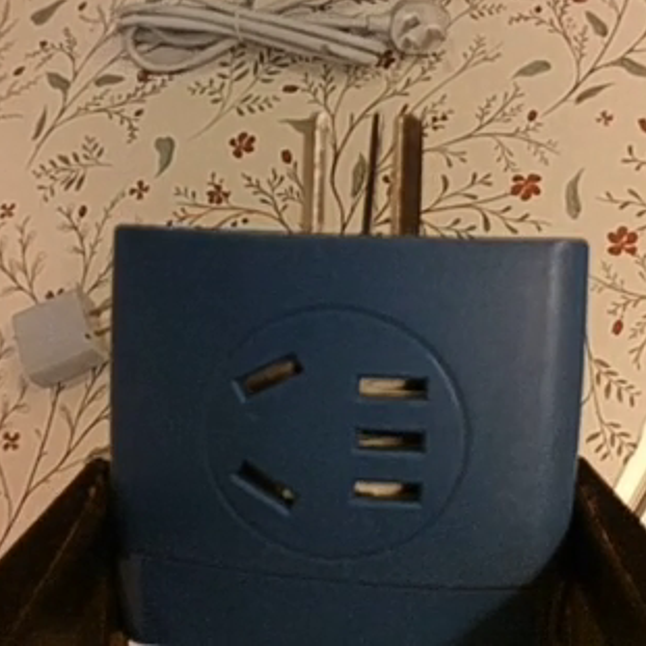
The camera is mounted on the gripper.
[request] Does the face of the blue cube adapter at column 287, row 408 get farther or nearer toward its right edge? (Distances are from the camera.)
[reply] nearer
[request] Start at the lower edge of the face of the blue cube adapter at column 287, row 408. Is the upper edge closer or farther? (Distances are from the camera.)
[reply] closer
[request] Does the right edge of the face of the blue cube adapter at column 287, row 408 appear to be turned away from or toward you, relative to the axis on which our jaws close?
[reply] toward me
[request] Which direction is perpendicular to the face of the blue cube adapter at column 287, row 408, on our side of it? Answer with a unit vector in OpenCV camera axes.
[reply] x=-0.16, y=0.08, z=-0.98
